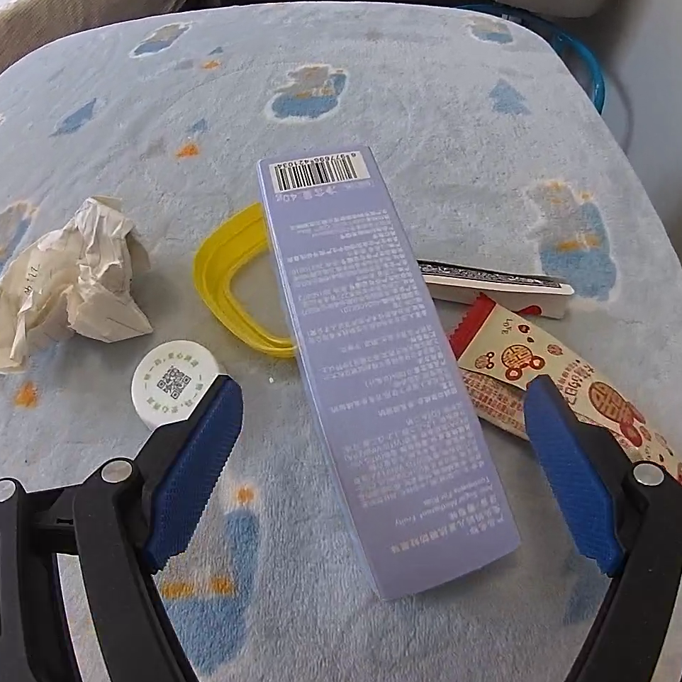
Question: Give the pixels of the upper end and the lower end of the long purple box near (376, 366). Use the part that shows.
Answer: (309, 145) and (448, 582)

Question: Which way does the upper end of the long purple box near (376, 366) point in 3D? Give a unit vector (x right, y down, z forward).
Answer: [-0.26, -0.91, 0.32]

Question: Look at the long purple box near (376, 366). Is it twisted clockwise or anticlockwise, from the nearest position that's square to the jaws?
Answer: anticlockwise

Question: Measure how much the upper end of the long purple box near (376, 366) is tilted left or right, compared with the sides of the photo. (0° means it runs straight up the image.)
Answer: left by 18 degrees

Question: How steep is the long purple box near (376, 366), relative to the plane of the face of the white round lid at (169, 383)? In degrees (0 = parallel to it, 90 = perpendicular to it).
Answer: 9 degrees

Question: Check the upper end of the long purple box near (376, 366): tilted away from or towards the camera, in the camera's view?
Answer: away

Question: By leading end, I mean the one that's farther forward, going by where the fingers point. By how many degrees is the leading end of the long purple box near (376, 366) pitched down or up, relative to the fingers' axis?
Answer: up by 49 degrees

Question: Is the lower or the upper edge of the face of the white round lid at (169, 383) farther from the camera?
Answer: upper

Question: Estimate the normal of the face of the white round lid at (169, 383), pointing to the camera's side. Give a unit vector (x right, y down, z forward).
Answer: [-0.03, -0.48, -0.88]

